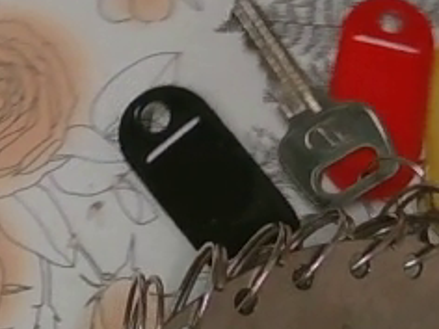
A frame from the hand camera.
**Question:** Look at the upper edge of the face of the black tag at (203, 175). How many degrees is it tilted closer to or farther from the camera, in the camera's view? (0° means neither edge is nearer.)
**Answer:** farther from the camera by 8 deg

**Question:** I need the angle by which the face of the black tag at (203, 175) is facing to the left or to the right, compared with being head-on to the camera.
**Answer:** to the right by 6 deg

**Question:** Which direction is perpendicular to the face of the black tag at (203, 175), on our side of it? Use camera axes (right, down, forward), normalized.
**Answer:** x=0.13, y=-0.15, z=-0.98

